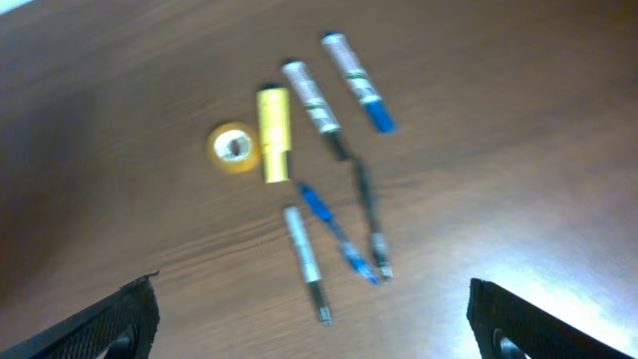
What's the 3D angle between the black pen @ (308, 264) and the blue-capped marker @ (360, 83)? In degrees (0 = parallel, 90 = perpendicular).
11°

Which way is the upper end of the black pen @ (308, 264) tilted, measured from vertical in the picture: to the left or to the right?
left

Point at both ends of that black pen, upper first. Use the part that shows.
(289, 206) and (328, 326)

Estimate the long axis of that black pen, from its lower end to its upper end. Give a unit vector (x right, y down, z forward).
(-0.32, -0.94, 0.11)

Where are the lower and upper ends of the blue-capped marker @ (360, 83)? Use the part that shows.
(390, 132) and (328, 31)

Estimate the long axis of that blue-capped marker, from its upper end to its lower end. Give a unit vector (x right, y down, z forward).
(0.48, 0.86, -0.15)

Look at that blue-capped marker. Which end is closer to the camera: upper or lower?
lower

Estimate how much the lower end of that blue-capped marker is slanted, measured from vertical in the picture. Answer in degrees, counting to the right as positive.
32

